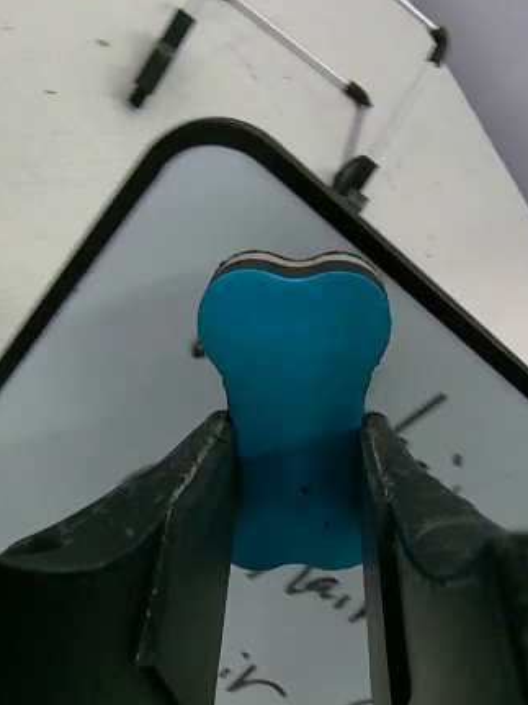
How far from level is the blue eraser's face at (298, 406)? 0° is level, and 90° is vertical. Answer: 59°
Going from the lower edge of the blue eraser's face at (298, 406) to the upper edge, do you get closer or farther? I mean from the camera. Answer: closer
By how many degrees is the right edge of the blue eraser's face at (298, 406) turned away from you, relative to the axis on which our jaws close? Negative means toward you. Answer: 0
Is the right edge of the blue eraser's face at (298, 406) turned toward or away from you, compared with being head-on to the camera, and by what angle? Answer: 3° toward me
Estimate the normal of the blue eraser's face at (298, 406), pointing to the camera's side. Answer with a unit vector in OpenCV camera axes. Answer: [-0.10, 0.37, -0.92]
